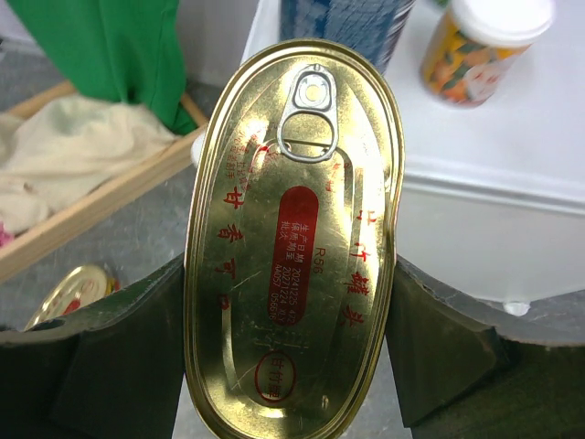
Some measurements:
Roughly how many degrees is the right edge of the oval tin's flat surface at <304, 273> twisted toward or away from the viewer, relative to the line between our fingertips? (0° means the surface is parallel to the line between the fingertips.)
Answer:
1° toward
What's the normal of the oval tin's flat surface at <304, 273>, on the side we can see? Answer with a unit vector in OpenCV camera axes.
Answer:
(-0.02, 0.02, -1.00)
